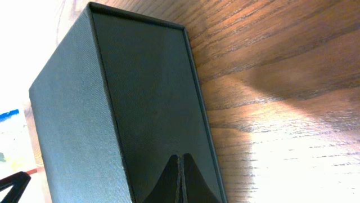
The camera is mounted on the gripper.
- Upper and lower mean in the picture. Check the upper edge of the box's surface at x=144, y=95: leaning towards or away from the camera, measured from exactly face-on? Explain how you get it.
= Normal (right, down, forward): (0.68, -0.19, -0.71)
Result: away
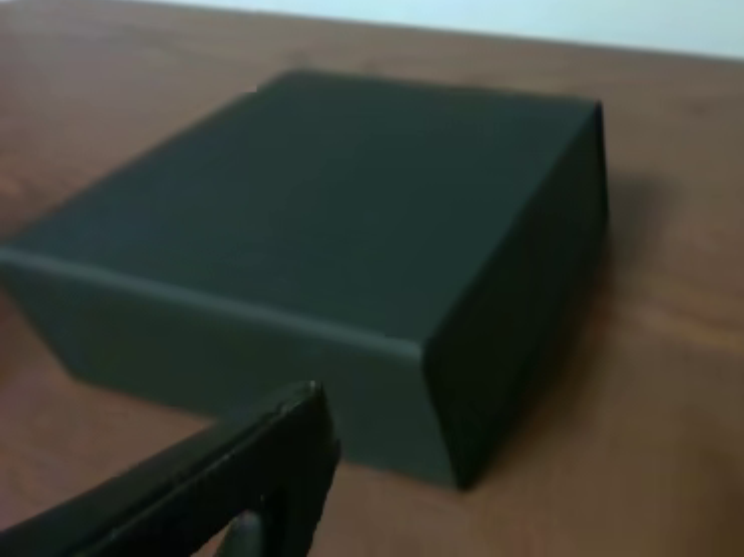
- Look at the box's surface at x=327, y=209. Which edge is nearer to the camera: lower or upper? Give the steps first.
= Normal (right, down, forward): (-0.26, -0.74, -0.62)
Result: lower
